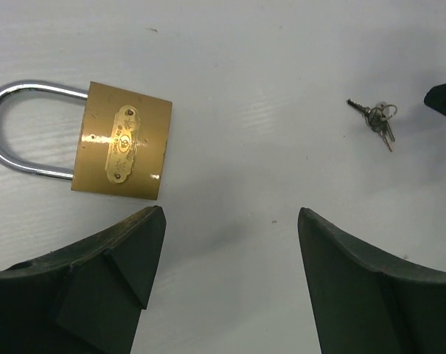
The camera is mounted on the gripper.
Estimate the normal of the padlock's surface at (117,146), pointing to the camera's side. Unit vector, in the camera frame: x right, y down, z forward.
(0.38, -0.01, -0.93)

